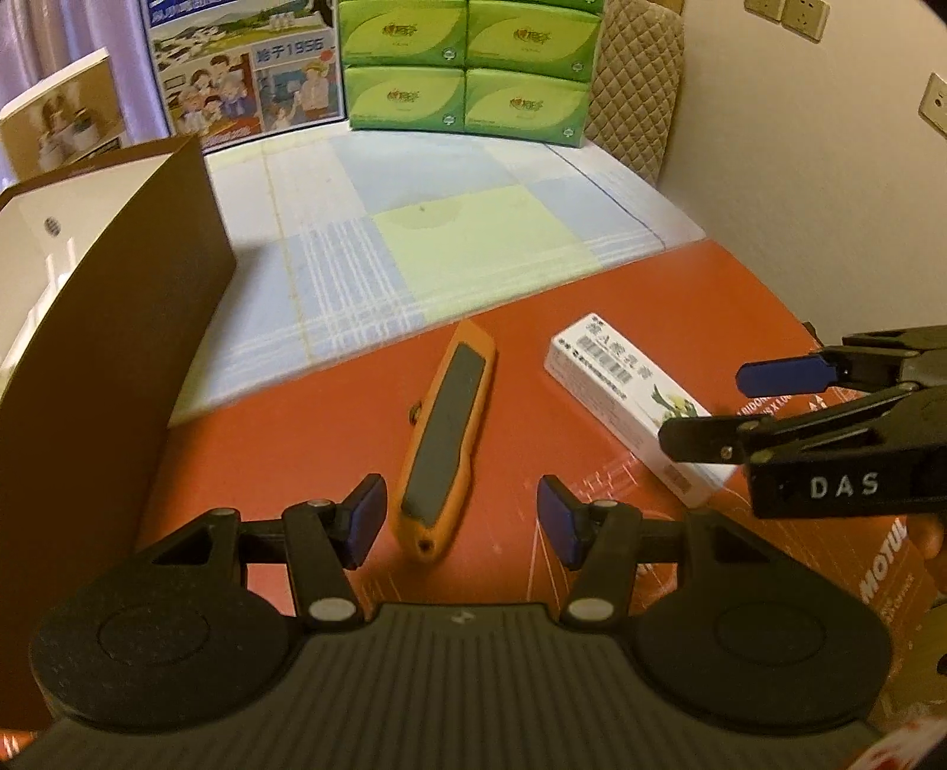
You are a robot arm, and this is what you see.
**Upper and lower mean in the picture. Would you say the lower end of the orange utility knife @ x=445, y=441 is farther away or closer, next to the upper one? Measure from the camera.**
closer

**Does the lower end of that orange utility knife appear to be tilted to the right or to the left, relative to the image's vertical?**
left

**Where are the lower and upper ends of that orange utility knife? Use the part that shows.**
x=413, y=561 and x=477, y=321

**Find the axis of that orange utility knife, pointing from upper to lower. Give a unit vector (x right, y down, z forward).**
(-0.19, 0.79, -0.59)

